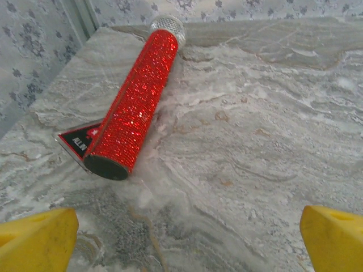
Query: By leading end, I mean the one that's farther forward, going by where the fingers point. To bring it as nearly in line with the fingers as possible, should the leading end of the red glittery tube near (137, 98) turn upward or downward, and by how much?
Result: turn it down by 27 degrees
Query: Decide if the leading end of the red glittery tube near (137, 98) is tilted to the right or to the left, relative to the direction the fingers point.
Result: right
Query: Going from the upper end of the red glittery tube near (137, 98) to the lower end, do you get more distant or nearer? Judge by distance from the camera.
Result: nearer
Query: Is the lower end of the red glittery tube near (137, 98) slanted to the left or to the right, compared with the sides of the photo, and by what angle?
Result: left by 24 degrees
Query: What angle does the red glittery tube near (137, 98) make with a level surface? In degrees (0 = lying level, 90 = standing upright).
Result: 2 degrees
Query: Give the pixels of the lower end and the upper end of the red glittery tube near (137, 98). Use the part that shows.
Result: (102, 176) and (174, 17)
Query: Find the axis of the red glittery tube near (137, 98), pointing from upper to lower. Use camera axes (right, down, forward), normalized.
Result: (-0.19, 0.79, -0.59)
